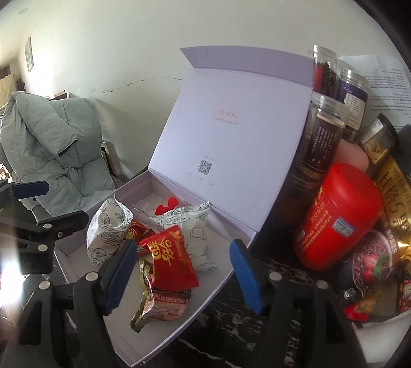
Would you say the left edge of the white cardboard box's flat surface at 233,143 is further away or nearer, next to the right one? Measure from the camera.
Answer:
Further away
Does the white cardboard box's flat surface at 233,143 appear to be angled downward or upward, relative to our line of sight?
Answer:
Up
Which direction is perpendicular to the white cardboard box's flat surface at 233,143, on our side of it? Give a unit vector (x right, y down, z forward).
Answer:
x=-0.45, y=-0.09, z=-0.89
